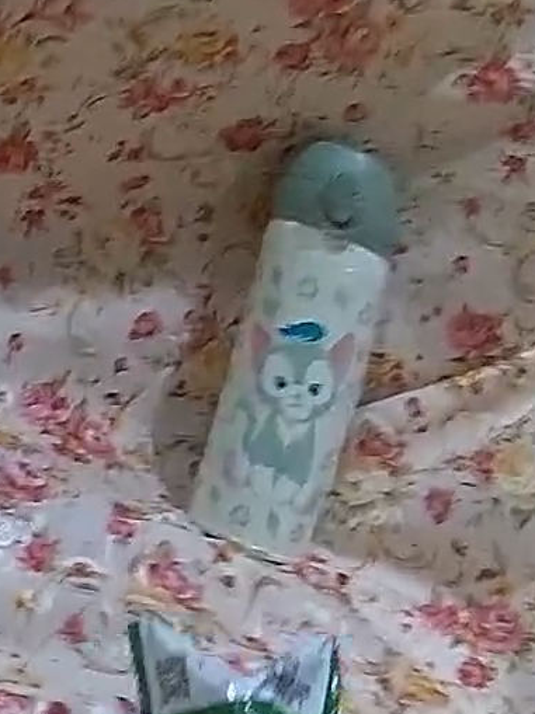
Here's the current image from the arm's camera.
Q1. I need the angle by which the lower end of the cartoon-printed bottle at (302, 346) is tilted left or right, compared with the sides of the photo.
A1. left by 15°

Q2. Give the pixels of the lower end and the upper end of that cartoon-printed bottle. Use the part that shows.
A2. (241, 543) and (348, 146)

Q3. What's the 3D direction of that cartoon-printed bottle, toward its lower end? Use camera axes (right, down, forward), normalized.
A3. x=-0.32, y=0.95, z=0.01

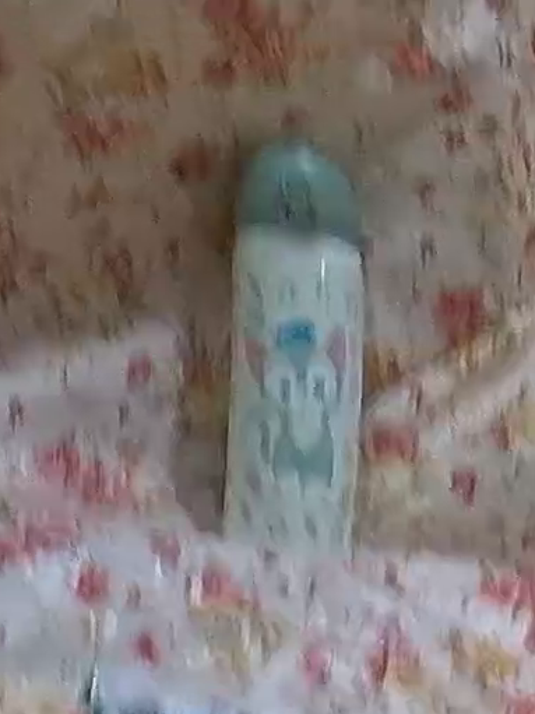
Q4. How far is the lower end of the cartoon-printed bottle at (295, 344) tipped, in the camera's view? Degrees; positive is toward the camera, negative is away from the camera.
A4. 7

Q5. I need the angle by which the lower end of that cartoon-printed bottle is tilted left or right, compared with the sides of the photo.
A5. left by 2°

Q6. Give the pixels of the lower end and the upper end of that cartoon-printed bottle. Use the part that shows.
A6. (281, 547) and (292, 142)

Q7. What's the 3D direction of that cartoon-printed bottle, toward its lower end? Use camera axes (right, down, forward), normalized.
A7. x=-0.10, y=0.99, z=-0.10

